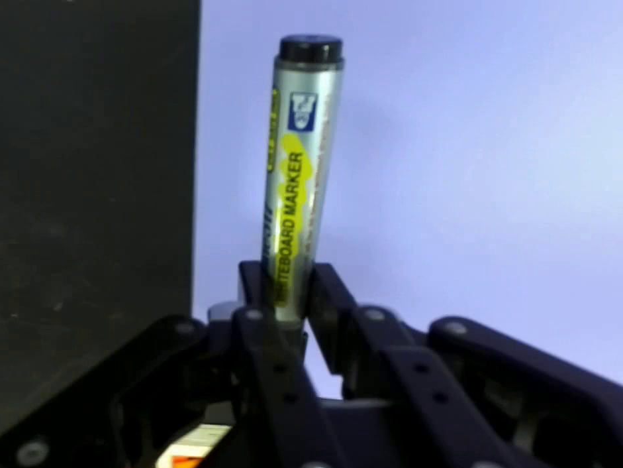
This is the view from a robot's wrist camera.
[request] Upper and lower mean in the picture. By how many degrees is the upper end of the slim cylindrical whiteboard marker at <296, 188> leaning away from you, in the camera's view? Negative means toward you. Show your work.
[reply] Ends: upper <312, 36>; lower <280, 328>
Axis, lower to upper (right, down, forward): [0.11, -0.87, -0.48]
Result: -26
